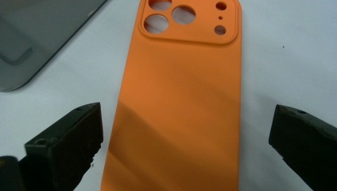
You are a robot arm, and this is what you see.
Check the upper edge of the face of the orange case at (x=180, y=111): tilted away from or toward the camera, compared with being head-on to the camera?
away
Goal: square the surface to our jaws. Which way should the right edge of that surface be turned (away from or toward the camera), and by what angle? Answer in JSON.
{"turn": "away", "degrees": 3}
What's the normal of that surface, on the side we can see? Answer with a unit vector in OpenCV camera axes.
(-0.04, -0.23, -0.97)
